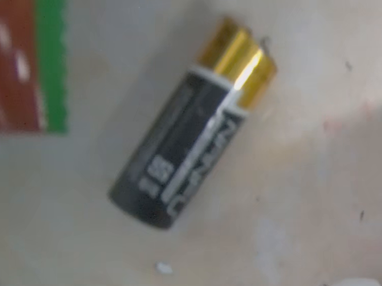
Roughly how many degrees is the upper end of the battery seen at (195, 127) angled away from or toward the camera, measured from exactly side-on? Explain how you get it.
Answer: Ends: upper (257, 39); lower (133, 216)
Axis, lower to upper (right, down, forward): x=0.58, y=-0.80, z=-0.12
Result: Toward by 5 deg
